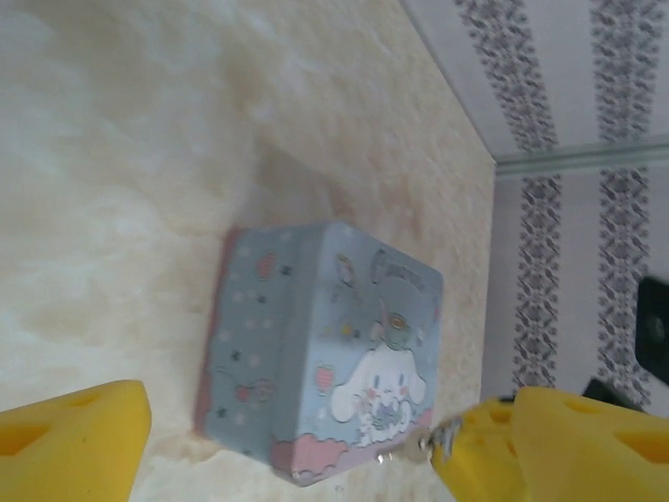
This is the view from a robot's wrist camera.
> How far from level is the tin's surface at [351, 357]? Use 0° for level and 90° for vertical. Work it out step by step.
Normal (right, down, forward): [0.82, 0.01, -0.57]
Up: [0.83, 0.00, -0.57]
Result: 1°
